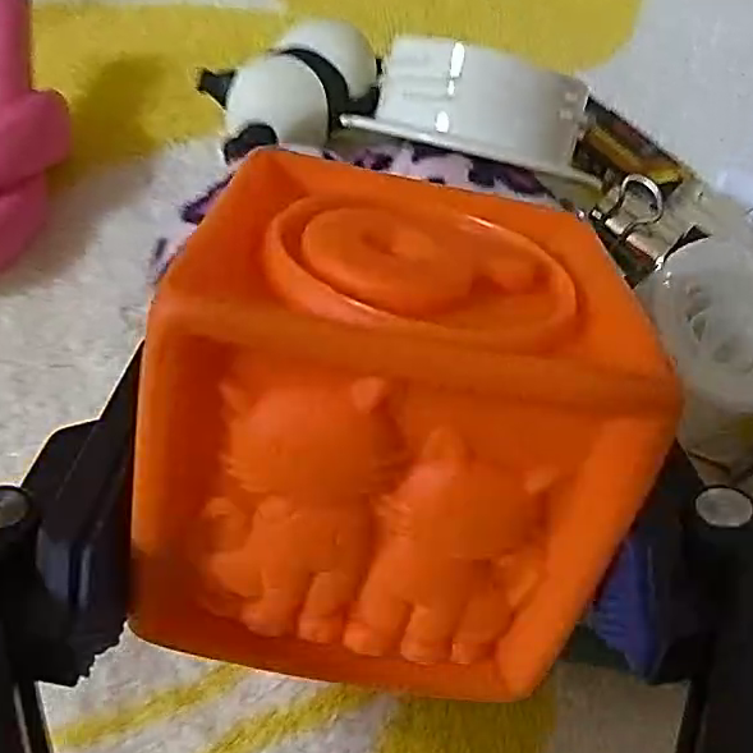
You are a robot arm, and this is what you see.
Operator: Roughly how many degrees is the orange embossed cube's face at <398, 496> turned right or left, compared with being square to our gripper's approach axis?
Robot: 3 degrees left
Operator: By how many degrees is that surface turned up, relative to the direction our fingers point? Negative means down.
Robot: 3
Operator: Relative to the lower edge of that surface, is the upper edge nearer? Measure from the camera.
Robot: yes
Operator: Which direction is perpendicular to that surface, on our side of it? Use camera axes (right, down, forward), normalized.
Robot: (-0.02, 0.48, -0.88)
